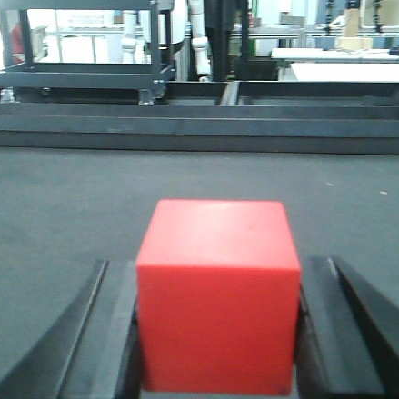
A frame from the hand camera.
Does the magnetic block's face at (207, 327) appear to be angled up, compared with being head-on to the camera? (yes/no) No.
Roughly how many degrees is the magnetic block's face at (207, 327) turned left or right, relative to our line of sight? 0°.
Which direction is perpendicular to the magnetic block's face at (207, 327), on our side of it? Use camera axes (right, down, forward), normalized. x=-0.02, y=0.45, z=-0.89
